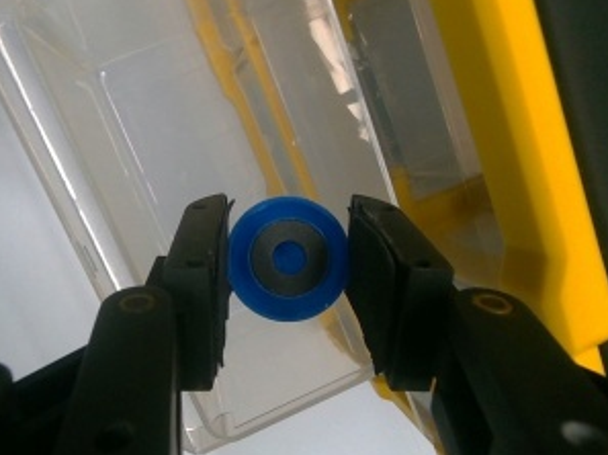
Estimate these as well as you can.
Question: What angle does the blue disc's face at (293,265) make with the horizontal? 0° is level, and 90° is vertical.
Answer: 16°

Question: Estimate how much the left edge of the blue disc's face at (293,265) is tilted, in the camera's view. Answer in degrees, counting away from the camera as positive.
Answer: -5

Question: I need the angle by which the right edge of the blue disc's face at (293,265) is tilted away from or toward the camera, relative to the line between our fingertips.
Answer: 0°

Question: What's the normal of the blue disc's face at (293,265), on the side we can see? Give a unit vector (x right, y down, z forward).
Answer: (0.12, -0.05, -0.99)

